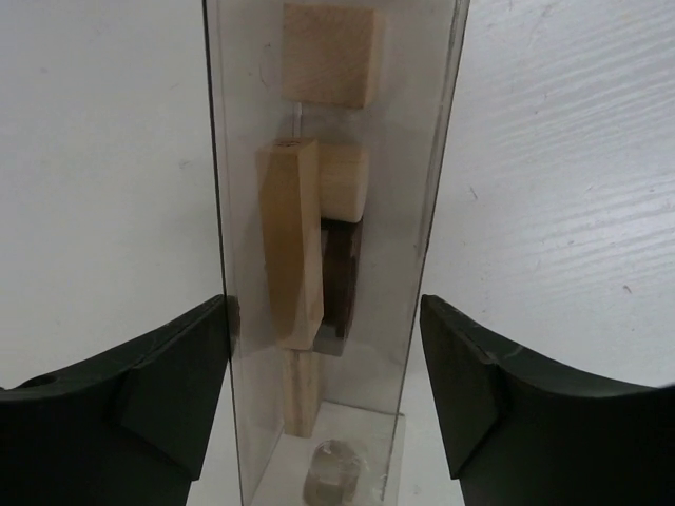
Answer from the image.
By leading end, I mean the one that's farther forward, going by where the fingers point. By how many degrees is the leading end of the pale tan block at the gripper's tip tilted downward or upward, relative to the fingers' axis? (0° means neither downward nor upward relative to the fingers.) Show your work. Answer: Ends: upper x=290, y=138; lower x=291, y=349
Axis, lower to upper (right, down, forward): x=0.05, y=-0.89, z=-0.46
Fingers: x=0.00, y=-0.77, z=0.64
Result: 67° upward.
